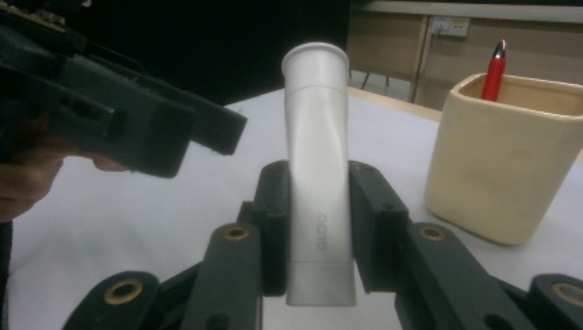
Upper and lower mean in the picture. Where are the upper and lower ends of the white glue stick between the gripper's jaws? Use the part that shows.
315,43 and 322,305
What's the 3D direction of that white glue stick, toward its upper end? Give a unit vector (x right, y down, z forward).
(0.00, -0.96, 0.27)
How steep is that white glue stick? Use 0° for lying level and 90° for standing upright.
43°
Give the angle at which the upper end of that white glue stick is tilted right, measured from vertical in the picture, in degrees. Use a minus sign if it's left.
-2
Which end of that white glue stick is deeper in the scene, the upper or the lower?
upper
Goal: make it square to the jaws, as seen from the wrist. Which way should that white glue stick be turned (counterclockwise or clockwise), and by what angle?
0°
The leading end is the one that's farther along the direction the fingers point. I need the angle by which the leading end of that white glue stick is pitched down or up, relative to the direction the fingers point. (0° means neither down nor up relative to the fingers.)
up by 56°
